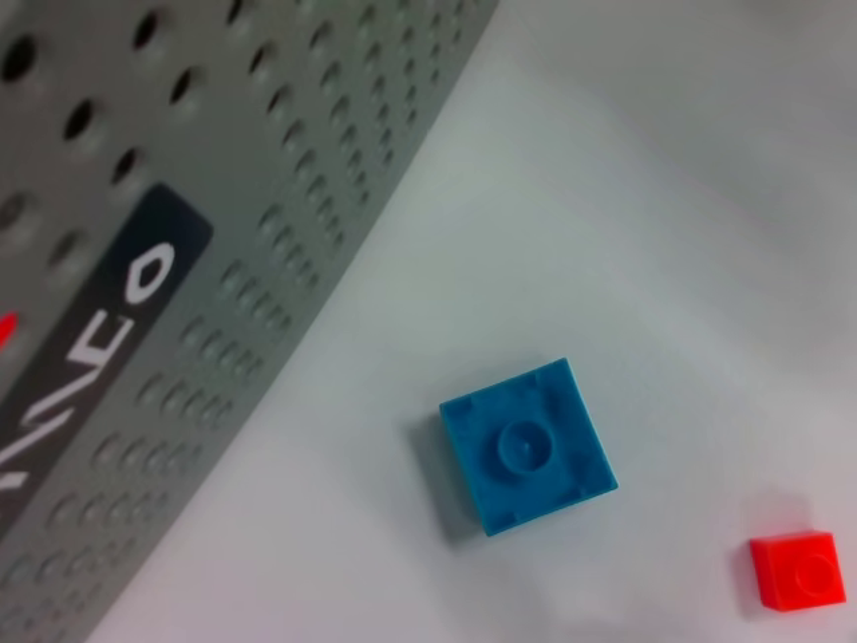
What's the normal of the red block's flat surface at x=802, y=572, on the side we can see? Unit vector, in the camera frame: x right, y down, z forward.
(-0.03, -0.20, -0.98)
